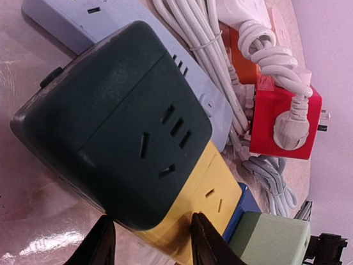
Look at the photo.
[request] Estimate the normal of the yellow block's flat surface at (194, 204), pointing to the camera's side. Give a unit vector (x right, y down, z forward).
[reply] x=0.71, y=0.02, z=-0.70
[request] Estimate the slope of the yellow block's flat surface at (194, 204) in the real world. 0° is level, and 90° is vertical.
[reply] 1 degree.
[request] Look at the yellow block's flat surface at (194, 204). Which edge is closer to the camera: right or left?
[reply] Left.
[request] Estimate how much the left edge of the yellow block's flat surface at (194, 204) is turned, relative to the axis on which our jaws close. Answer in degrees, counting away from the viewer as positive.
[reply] -39
